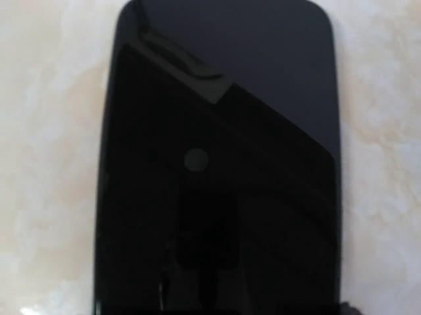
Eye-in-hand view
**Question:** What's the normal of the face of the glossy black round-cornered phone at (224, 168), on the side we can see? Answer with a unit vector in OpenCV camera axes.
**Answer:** [-0.02, -0.16, -0.99]

